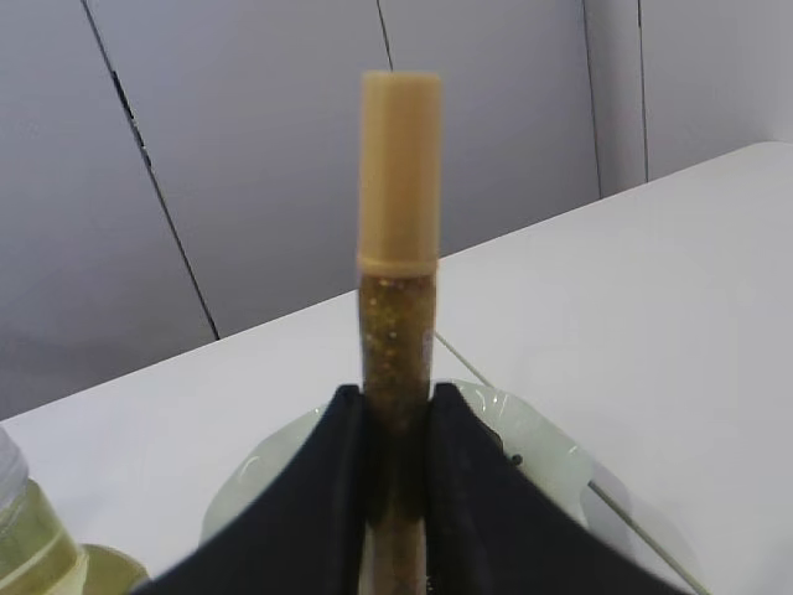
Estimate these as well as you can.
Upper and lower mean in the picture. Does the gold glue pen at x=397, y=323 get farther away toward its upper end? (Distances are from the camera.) Nope.
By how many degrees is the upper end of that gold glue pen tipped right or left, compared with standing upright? Right by 13°.
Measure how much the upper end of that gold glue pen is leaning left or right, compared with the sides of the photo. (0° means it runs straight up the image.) 0°.
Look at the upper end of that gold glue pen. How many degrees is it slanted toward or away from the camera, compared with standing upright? Away by 6°.
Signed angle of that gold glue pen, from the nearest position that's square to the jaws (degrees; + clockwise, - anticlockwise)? 0
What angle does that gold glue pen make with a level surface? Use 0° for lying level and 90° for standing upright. 76°.
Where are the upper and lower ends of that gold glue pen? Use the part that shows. x=399, y=72 and x=396, y=594
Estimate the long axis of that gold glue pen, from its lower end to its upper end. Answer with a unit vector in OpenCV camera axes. [0.00, -0.95, -0.32]
